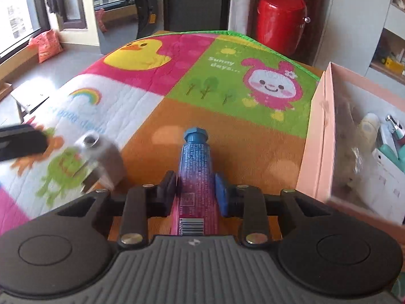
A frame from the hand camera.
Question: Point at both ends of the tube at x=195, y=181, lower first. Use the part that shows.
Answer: x=197, y=235 and x=193, y=127

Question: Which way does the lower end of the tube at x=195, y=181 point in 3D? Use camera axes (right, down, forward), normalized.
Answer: [0.05, 0.67, -0.74]

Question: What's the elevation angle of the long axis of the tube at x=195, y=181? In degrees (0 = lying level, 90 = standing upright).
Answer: 10 degrees

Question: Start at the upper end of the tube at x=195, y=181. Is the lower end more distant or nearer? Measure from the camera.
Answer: Nearer

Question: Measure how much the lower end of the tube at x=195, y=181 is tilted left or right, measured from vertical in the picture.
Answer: 2 degrees right

